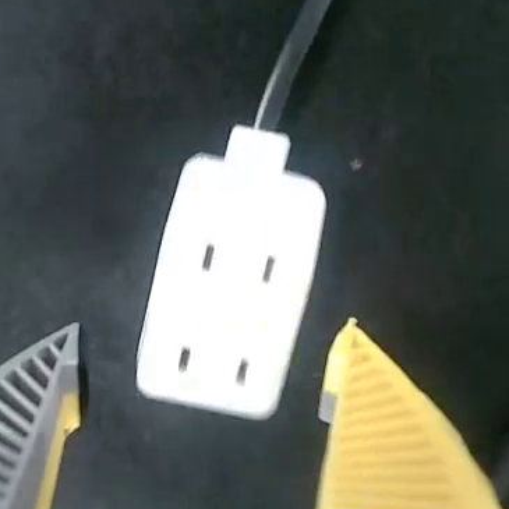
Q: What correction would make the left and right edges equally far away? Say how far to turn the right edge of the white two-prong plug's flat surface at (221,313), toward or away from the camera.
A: turn it toward the camera by 4°
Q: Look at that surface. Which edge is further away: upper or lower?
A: lower
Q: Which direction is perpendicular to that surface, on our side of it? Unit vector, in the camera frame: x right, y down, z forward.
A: x=0.13, y=0.19, z=-0.97
